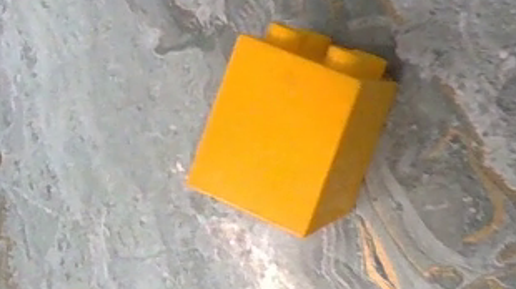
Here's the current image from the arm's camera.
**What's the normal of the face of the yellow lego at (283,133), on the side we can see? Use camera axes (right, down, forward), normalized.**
(-0.44, 0.07, -0.89)

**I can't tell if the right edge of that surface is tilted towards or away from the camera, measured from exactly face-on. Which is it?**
Towards

